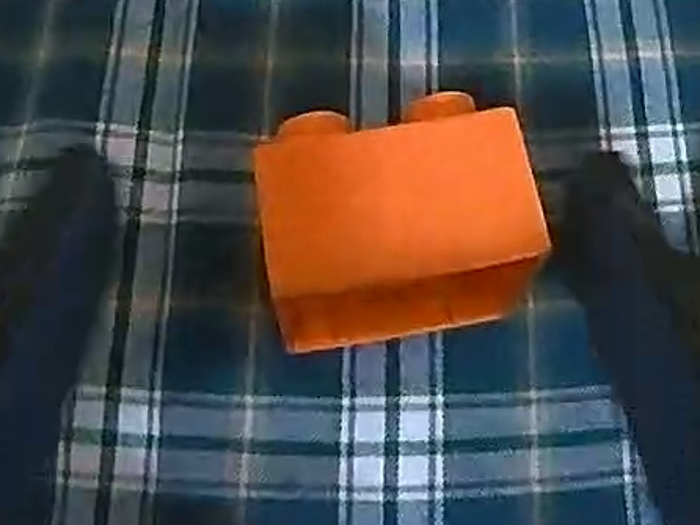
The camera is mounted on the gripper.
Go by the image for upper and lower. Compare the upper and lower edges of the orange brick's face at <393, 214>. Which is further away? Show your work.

Normal (right, down, forward): x=0.01, y=-0.23, z=-0.97
Result: the upper edge

